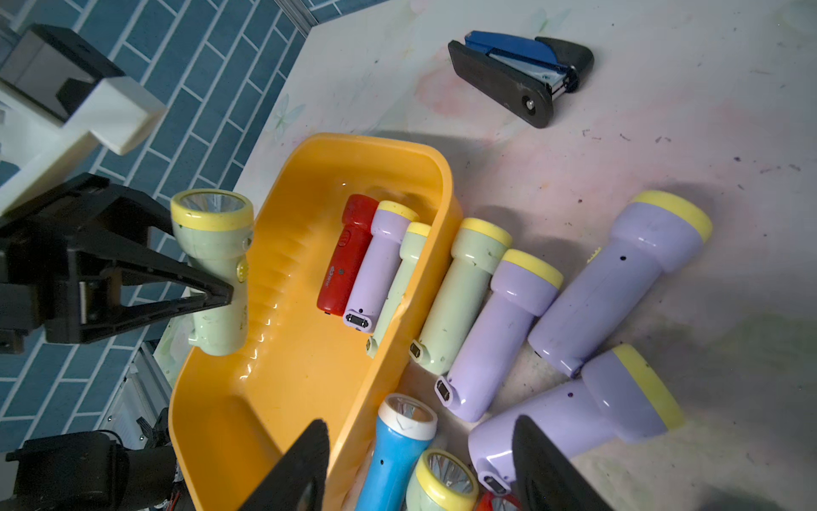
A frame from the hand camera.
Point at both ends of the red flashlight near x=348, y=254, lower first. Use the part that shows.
x=329, y=314 and x=367, y=196

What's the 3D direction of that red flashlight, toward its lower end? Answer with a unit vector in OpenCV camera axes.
[-0.30, 0.94, -0.17]

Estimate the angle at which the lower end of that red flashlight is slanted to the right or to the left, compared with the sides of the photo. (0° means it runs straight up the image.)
18° left.

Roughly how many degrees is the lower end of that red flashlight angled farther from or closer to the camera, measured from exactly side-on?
6° closer.

